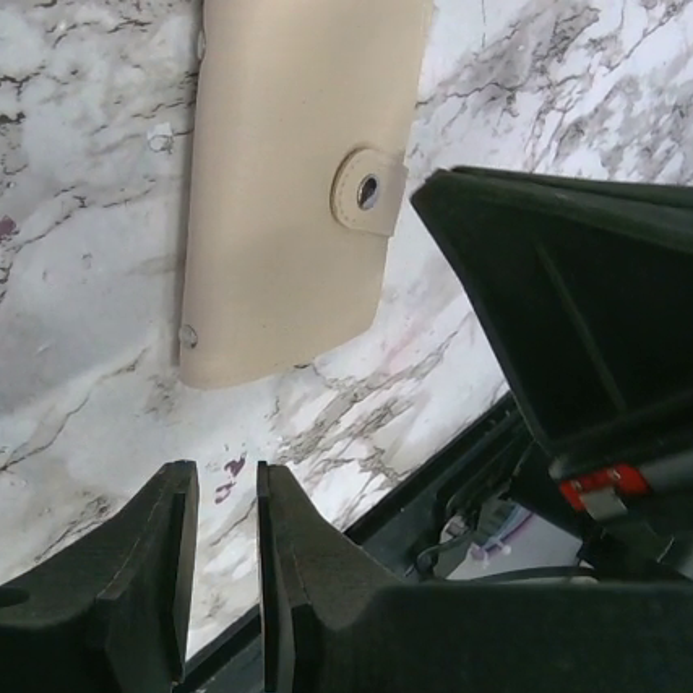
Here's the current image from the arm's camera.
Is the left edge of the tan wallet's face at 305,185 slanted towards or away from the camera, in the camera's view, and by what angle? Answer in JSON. {"direction": "towards", "degrees": 45}
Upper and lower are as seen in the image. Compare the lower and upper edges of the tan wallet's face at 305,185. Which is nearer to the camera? upper
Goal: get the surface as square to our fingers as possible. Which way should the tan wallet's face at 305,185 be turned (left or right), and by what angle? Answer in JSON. {"turn": "left", "degrees": 40}
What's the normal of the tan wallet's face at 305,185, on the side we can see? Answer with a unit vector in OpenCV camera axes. (0.72, 0.40, -0.57)
